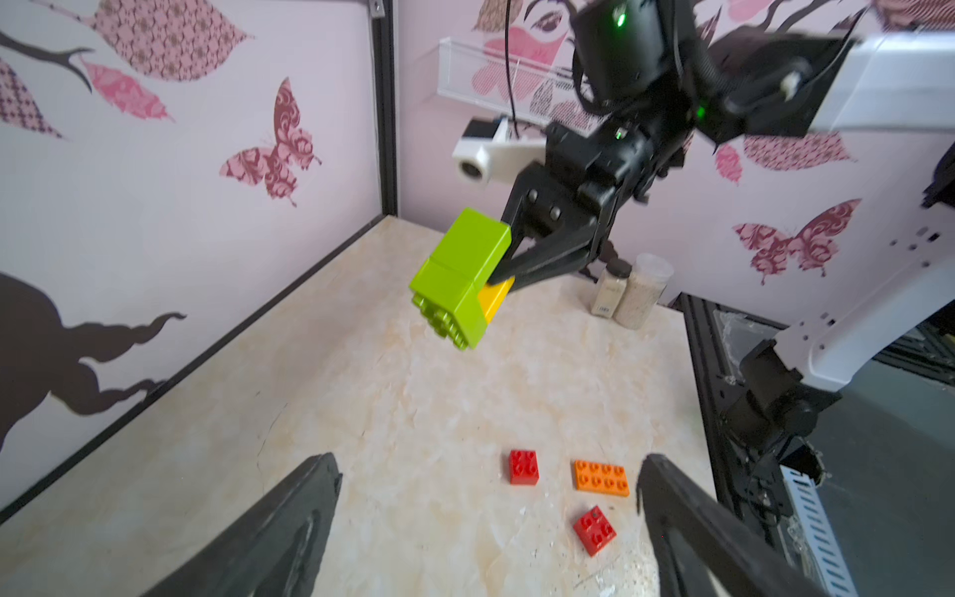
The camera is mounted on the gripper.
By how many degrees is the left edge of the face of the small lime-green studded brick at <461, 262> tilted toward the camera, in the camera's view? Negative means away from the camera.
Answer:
-7
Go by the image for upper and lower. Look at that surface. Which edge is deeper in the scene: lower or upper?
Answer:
The upper edge.
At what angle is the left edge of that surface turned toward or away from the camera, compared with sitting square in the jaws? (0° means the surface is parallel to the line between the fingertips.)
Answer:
3° away from the camera.
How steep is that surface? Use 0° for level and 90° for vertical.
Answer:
32°.
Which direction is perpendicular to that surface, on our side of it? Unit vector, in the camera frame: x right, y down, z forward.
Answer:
(-0.07, -0.33, -0.94)
